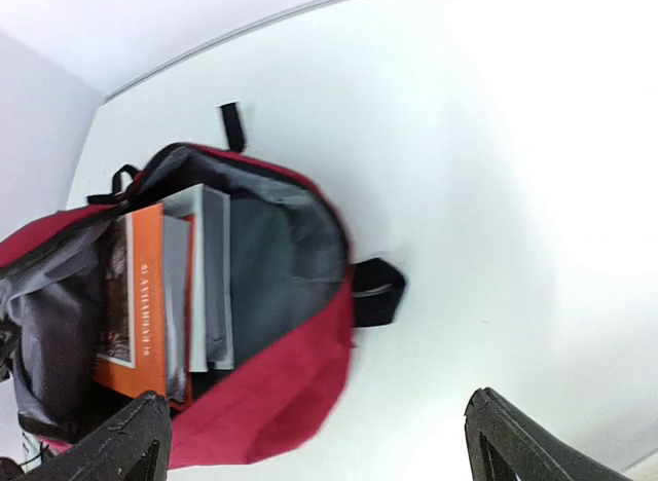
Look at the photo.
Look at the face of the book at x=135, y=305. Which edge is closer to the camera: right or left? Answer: Right.
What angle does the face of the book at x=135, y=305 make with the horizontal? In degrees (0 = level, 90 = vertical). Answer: 10°.
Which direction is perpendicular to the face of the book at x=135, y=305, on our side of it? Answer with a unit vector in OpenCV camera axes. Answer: (-0.33, -0.12, -0.94)
